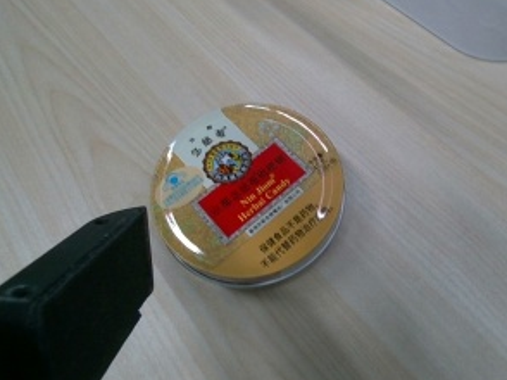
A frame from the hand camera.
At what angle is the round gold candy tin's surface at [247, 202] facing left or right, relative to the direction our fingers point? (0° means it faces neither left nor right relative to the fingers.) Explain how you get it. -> Normal (right, down, forward): [-0.13, -0.43, -0.89]
Fingers: [0.09, -0.30, 0.95]
Result: Left by 4°.
